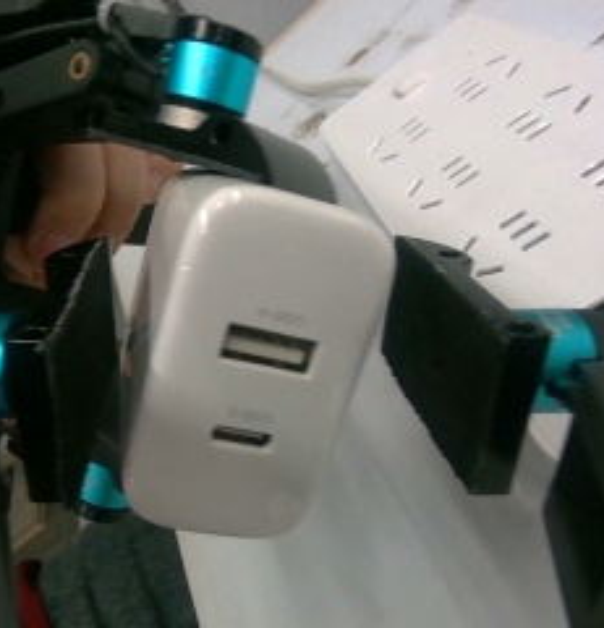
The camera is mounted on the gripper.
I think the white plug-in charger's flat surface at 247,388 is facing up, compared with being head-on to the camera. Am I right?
nope
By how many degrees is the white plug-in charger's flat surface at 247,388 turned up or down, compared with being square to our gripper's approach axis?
up by 3°
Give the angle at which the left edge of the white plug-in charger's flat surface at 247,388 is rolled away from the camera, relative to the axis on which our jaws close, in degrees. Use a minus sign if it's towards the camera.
-2
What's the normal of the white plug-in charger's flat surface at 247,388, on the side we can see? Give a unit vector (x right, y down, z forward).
[0.20, 0.27, -0.94]
